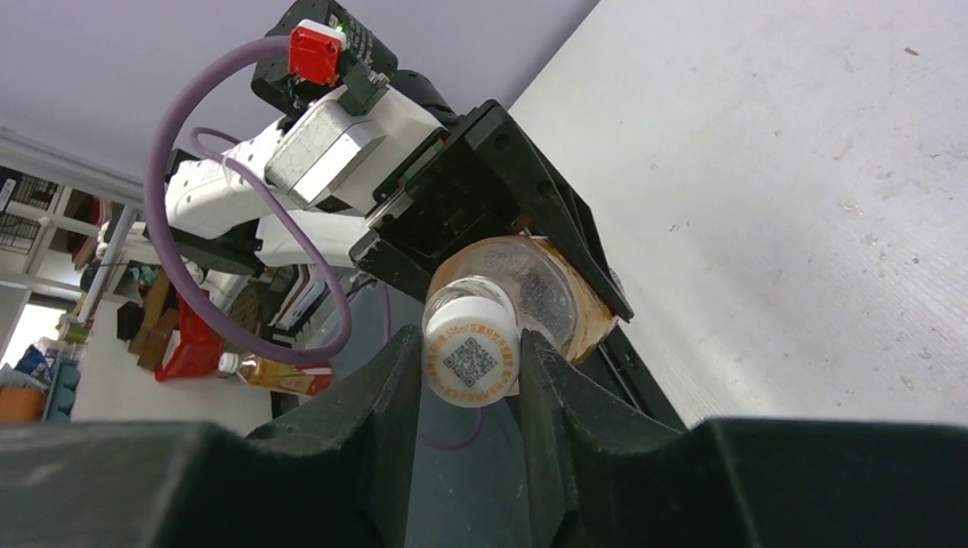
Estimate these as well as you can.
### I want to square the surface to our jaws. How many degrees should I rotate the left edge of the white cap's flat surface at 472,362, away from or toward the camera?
Turn it 1° away from the camera

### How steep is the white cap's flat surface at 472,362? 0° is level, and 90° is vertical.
55°

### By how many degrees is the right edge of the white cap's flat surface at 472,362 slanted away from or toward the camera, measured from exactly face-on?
0°

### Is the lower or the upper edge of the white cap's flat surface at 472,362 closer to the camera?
Upper

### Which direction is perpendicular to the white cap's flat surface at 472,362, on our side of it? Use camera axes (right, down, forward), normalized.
[0.02, 0.22, -0.97]

